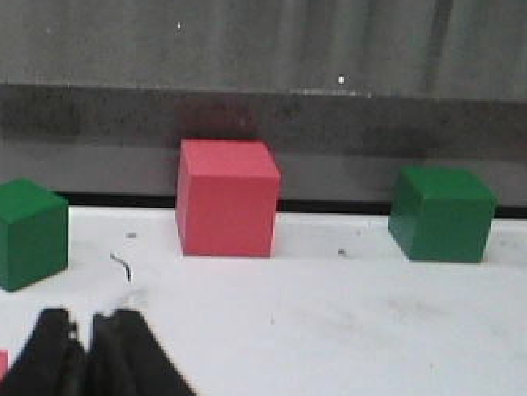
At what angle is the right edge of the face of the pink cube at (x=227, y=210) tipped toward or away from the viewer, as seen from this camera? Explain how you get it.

Normal (right, down, forward): x=0.15, y=0.44, z=-0.88
Result: Away by 7°

